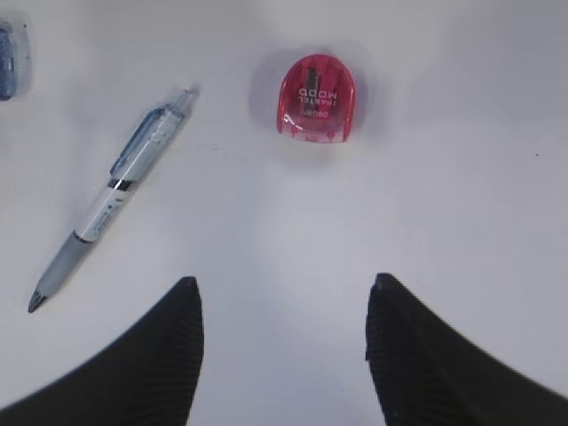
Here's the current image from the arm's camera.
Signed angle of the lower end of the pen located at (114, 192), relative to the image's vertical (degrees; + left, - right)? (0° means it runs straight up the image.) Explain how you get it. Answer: Ends: lower (31, 313); upper (188, 85)
Result: 34
